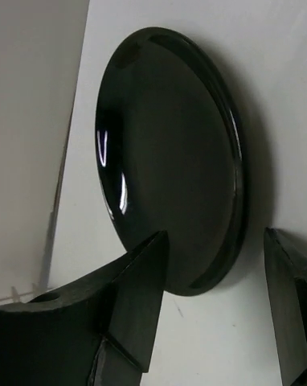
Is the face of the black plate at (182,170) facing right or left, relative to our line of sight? left
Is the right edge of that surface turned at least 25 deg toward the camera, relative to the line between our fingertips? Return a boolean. true
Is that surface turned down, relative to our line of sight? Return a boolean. true
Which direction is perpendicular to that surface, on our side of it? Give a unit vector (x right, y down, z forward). (-0.87, 0.17, -0.47)
